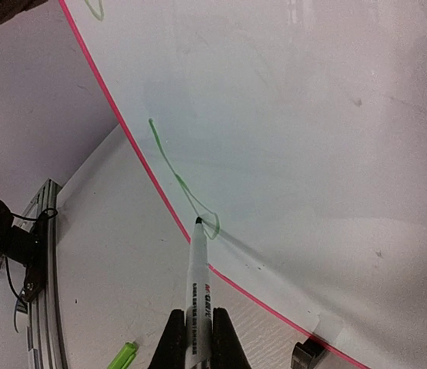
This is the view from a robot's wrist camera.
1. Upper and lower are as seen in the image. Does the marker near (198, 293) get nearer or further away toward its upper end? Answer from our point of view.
Further away
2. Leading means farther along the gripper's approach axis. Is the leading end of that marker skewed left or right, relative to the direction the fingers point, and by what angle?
0 degrees
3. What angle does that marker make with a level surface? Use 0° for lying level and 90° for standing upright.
19 degrees
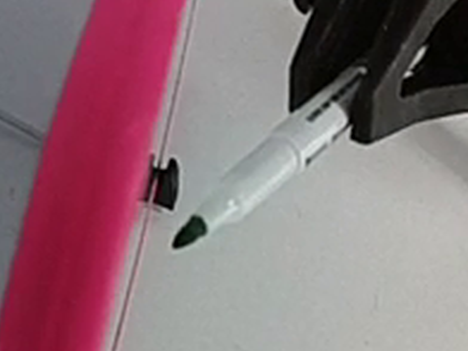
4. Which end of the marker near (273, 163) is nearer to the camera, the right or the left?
The left end
